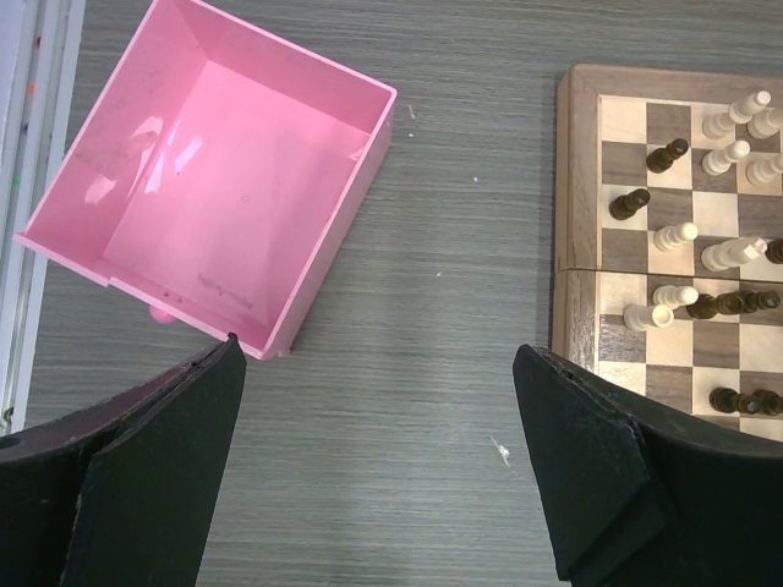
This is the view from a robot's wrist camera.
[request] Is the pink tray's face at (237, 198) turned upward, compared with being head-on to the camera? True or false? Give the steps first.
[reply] Normal (right, down, forward): x=0.02, y=-0.10, z=-0.99
Result: True
